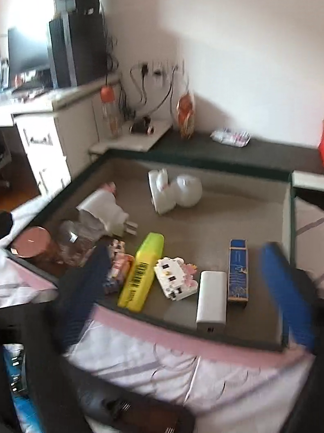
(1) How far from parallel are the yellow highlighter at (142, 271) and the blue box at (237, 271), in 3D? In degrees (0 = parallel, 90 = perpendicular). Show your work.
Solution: Ends: lower (127, 310); upper (158, 233)
Axis, upper to lower (right, down, forward): x=-0.30, y=0.72, z=-0.62
Other ends: upper (238, 239); lower (236, 304)
Other axis, lower to upper: x=0.22, y=-0.69, z=0.69
Result: 6 deg.
